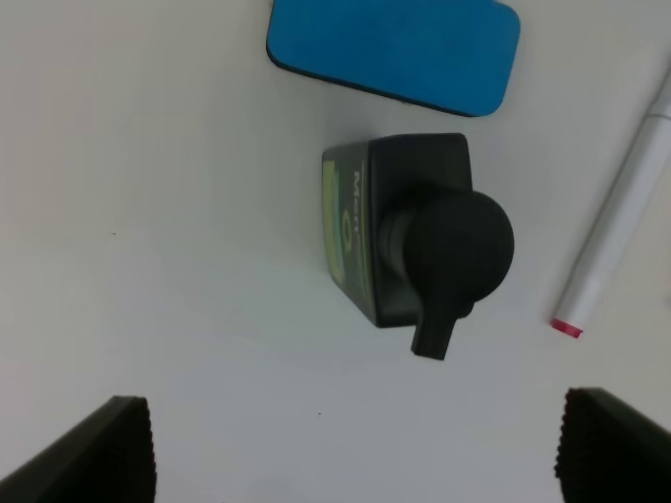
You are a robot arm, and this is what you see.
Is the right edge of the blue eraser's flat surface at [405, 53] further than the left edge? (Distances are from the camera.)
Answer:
Yes.
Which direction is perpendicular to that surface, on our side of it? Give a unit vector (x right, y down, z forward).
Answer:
(0.19, 0.19, -0.96)
